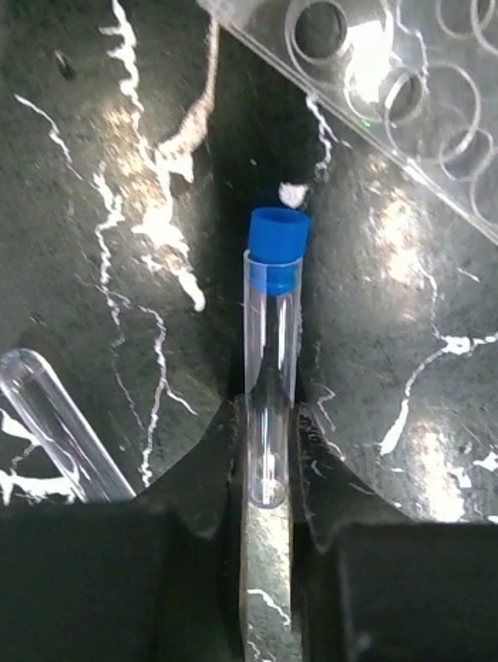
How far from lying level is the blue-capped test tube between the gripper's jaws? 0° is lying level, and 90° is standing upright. 0 degrees.
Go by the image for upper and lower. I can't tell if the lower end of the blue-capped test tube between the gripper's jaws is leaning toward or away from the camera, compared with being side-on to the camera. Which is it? Away.
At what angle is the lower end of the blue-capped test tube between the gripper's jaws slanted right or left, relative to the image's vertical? Left by 2 degrees.
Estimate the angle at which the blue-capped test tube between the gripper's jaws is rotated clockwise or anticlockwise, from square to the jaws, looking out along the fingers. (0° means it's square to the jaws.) Clockwise by 2 degrees.
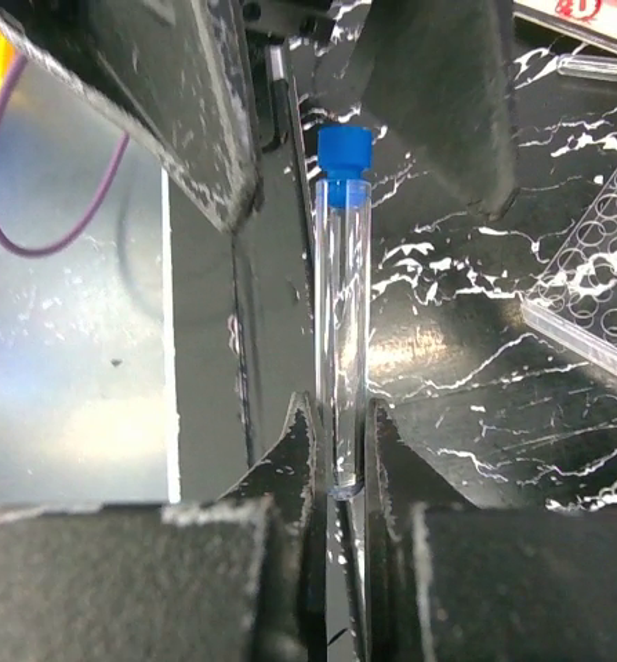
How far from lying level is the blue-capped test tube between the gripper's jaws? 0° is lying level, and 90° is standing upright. 21 degrees.
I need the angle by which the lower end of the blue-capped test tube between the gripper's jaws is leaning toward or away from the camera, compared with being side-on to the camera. Away by 3 degrees.
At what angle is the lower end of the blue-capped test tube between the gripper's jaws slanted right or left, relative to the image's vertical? Right by 1 degree.
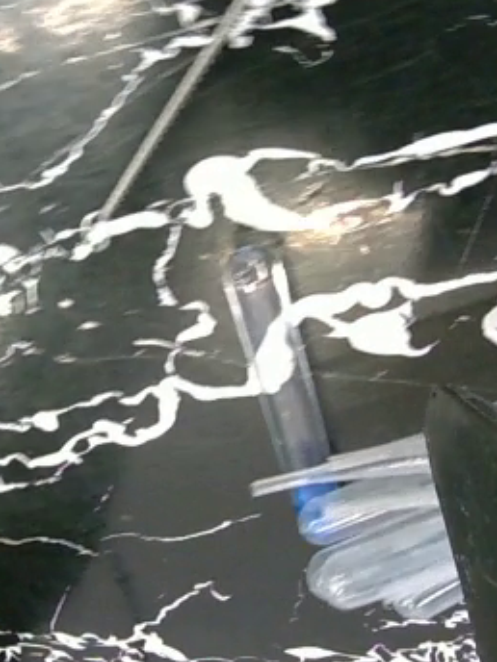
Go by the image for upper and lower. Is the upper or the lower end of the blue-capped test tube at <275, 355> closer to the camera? Upper.
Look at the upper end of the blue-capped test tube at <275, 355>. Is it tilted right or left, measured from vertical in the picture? Left.
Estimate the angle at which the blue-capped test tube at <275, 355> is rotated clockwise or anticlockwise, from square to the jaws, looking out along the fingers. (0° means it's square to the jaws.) Anticlockwise by 17 degrees.
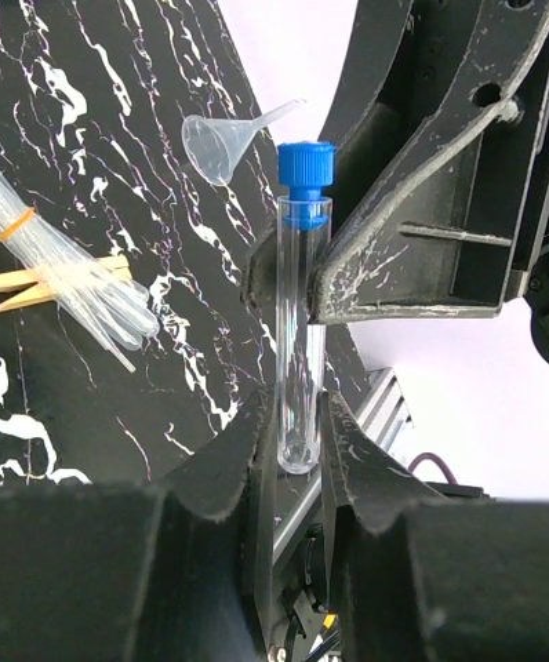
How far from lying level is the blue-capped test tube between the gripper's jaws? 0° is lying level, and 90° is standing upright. 25 degrees.
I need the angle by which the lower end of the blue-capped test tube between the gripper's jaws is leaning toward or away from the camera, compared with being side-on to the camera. Away by 22 degrees.
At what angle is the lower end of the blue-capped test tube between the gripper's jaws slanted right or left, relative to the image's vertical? Left by 1 degree.
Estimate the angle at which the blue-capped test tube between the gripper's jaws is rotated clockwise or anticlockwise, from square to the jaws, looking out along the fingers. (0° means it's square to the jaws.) Clockwise by 1 degree.
